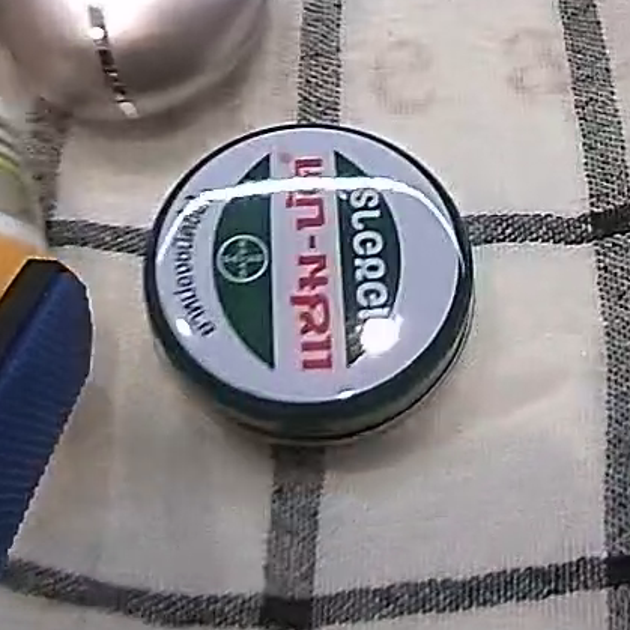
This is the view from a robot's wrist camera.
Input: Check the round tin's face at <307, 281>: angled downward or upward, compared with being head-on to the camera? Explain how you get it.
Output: Normal (right, down, forward): (-0.05, -0.33, -0.94)
Result: Upward
